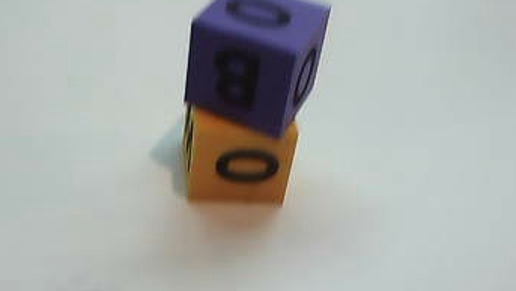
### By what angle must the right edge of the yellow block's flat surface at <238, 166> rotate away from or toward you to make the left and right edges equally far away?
turn it 4° toward me

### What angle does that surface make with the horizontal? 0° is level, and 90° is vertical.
90°

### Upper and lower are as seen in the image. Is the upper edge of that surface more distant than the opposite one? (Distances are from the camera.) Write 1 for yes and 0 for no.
0

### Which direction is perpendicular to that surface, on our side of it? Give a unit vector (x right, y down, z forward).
x=0.08, y=0.66, z=-0.75

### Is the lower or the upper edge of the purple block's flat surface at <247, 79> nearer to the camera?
upper

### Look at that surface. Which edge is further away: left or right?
left

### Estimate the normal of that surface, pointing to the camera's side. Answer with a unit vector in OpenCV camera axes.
x=-0.35, y=0.57, z=-0.74

